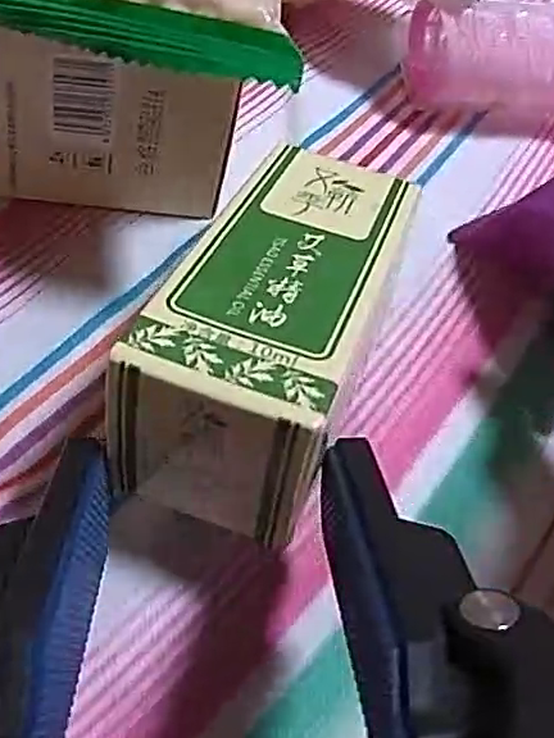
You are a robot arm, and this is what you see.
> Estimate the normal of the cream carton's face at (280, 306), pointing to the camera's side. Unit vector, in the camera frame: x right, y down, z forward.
[0.12, -0.65, -0.75]
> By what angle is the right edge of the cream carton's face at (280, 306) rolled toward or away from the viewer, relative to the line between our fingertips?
Away by 3°.
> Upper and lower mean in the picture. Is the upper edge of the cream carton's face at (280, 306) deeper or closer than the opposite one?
Deeper.
